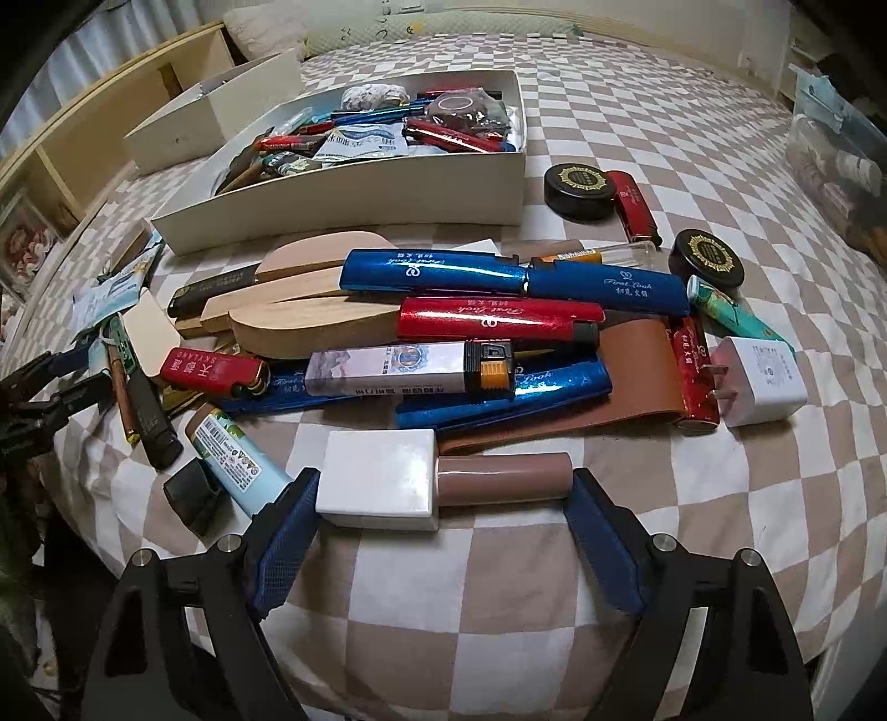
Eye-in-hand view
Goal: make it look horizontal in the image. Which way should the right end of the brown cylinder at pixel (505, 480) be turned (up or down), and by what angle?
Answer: turn it down by 2°
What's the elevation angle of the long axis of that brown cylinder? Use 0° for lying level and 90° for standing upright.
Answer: 6°
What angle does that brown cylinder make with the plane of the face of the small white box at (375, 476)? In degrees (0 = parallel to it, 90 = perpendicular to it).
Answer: 3°
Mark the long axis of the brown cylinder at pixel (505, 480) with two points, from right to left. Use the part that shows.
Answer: (573, 476) and (437, 480)
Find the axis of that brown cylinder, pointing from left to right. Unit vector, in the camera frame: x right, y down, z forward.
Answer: [1.00, 0.00, -0.03]
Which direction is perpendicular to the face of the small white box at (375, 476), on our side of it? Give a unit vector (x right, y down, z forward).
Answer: [-0.08, -0.59, -0.80]
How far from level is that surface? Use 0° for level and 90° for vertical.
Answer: 5°
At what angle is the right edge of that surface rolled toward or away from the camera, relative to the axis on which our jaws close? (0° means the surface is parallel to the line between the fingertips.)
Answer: toward by 4°
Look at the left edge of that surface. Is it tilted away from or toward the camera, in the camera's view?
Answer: away
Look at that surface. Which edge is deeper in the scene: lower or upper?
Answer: upper
